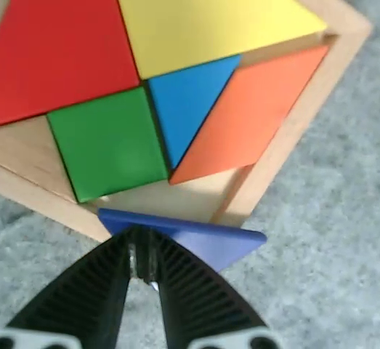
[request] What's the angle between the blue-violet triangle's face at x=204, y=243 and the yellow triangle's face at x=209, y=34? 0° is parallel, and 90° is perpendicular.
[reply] 13°
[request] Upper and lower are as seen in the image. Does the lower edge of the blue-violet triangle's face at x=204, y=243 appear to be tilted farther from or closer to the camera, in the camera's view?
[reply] Farther from the camera
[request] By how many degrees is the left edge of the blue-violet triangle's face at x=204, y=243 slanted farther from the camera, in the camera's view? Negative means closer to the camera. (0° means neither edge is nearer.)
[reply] -3
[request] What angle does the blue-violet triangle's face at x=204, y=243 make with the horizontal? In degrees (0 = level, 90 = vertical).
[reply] 12°
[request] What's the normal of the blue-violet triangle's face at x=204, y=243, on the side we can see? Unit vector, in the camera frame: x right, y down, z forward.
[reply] x=0.02, y=0.39, z=-0.92
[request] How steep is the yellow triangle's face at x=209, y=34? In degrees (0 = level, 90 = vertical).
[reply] 1°
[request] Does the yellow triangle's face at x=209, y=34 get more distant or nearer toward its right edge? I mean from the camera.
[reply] More distant
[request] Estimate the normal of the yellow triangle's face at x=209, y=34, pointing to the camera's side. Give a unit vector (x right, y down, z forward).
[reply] x=0.18, y=0.23, z=-0.96
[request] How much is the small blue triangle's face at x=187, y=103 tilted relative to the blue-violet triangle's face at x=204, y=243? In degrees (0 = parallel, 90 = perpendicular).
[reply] 12°
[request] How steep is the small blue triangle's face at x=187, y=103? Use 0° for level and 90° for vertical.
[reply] 1°
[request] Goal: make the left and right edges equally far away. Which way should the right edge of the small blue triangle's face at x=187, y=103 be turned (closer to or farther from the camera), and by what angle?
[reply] Turn it 9° closer to the camera
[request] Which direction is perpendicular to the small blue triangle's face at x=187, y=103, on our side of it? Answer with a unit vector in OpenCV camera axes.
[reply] x=0.16, y=0.25, z=-0.96
